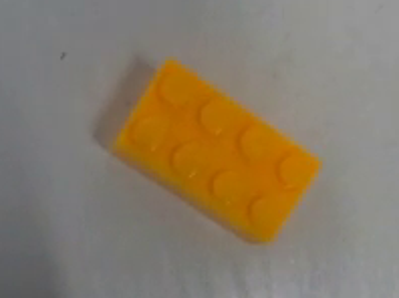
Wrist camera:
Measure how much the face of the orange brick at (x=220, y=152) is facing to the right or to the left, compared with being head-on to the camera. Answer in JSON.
{"direction": "right", "degrees": 14}
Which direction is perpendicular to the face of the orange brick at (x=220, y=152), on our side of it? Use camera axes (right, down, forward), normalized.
(0.22, -0.10, -0.97)
